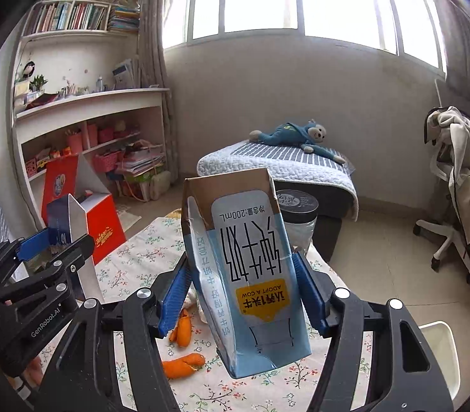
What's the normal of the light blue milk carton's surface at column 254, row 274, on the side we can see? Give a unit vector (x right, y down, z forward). x=-0.02, y=-0.22, z=-0.98
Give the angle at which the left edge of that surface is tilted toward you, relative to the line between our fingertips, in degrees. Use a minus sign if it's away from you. 2
